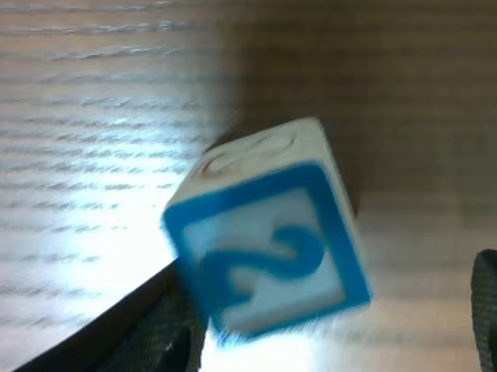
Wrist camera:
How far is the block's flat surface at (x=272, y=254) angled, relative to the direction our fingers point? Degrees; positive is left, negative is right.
-4
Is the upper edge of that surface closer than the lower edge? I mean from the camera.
yes
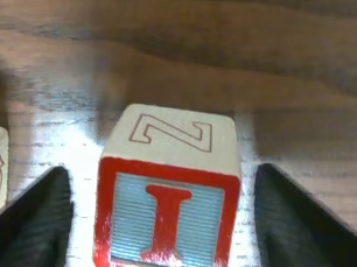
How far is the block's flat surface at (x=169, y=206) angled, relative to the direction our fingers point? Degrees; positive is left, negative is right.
6
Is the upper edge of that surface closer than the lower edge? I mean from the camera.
yes
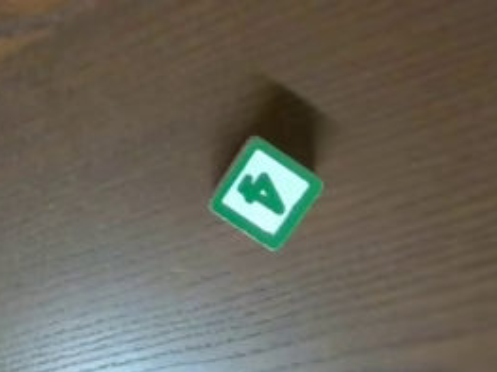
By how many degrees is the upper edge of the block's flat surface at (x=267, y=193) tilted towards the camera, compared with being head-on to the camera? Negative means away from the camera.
7
